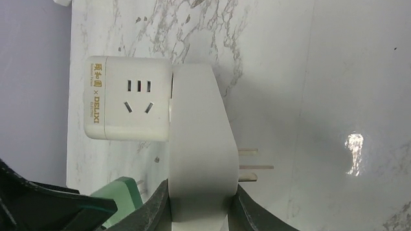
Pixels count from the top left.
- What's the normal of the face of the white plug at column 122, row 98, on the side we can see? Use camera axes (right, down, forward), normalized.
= (-0.03, -0.11, -0.99)
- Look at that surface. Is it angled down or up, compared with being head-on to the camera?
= up
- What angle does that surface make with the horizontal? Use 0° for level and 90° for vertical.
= 47°
